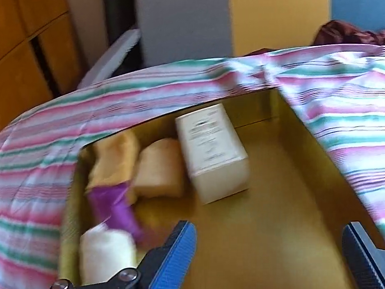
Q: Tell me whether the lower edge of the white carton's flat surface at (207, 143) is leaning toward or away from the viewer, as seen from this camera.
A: toward the viewer
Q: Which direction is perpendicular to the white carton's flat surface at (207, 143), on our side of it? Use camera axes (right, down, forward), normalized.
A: (-0.23, -0.69, -0.68)
